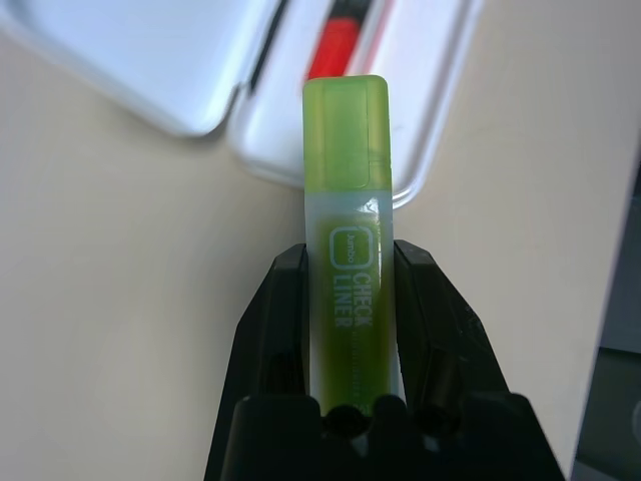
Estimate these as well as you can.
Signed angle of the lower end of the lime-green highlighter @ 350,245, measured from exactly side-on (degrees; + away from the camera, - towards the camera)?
-2

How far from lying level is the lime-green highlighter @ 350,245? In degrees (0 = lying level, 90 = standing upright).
7 degrees

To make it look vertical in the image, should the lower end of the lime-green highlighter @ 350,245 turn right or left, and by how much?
Turn it 1 degree left

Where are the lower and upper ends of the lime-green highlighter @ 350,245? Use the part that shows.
353,415 and 347,76

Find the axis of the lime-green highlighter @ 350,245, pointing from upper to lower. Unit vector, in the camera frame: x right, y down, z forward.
[0.02, 1.00, -0.04]

